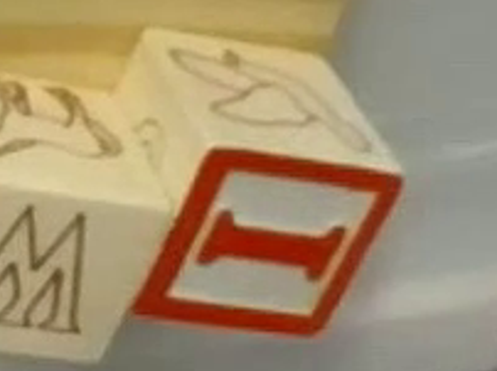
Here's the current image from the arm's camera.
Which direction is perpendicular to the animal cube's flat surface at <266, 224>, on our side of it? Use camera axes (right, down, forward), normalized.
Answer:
(0.34, 0.58, -0.74)
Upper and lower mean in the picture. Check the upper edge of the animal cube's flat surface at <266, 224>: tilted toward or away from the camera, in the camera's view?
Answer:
toward
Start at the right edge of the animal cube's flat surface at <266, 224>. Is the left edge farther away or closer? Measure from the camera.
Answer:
closer
